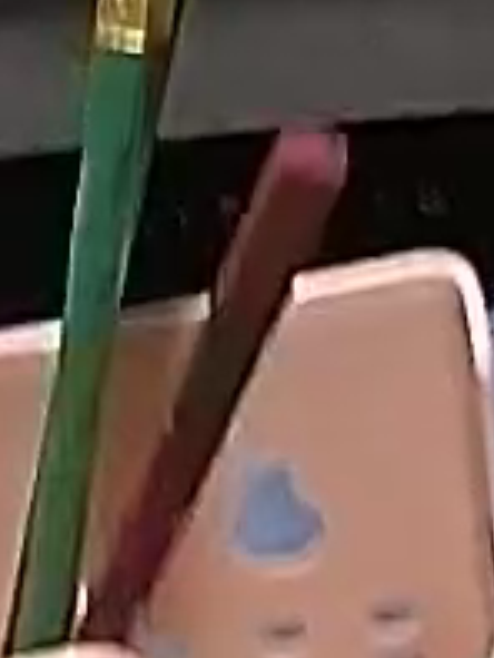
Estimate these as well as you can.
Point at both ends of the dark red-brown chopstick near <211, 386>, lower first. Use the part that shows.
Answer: <98, 645> and <322, 126>
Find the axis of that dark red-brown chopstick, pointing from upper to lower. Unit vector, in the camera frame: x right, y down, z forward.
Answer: (-0.31, 0.70, 0.64)
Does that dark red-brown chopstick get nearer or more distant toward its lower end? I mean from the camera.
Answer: more distant
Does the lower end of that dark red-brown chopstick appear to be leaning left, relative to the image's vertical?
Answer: yes
